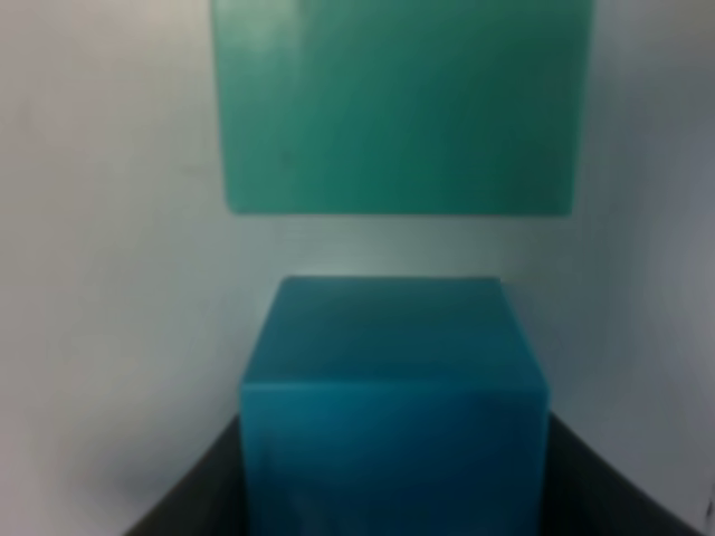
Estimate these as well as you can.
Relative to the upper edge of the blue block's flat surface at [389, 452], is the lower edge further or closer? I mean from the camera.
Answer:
further
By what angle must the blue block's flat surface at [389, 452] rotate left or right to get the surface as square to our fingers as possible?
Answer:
turn it 3° right
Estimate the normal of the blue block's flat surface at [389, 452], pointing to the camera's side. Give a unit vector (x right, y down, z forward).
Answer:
[-0.03, 0.31, -0.95]
